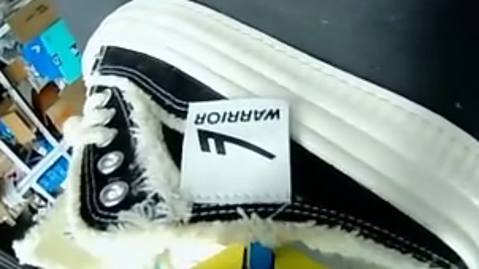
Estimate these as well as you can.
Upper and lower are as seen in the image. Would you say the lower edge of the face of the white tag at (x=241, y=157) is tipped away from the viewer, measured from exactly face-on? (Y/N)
N
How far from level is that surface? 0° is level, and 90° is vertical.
80 degrees
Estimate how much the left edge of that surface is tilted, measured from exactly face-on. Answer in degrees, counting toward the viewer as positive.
-12
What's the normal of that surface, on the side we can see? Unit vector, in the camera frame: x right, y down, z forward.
[-0.20, -0.40, -0.89]
